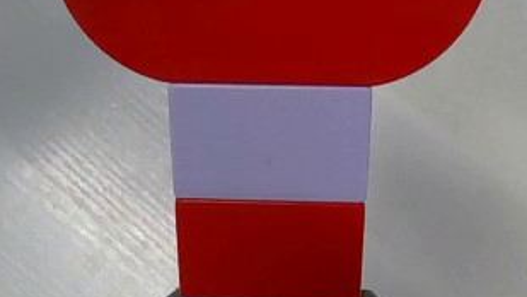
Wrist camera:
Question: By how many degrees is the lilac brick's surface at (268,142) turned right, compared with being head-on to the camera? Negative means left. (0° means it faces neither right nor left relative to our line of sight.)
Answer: -4

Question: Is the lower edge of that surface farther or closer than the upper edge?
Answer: Farther

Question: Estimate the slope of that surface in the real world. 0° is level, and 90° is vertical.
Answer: 26°

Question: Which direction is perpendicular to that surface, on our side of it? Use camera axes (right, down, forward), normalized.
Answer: x=-0.06, y=0.39, z=-0.92

